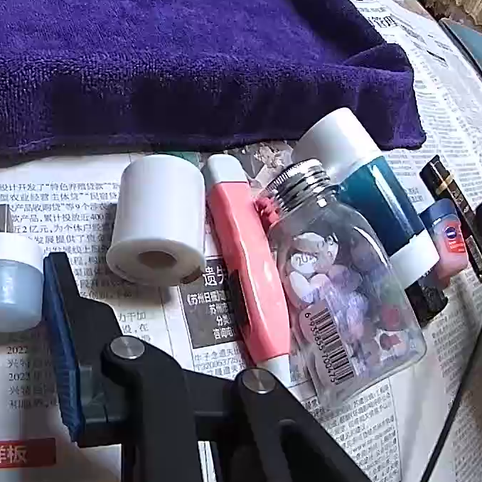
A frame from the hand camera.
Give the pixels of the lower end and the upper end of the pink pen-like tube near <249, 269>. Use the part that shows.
<275, 386> and <213, 155>

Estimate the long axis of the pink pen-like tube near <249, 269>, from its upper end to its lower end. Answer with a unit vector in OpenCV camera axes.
[0.30, 0.90, -0.32]

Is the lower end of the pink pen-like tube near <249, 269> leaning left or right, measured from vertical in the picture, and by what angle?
Right by 15 degrees

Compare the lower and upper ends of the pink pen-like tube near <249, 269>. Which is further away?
The upper end

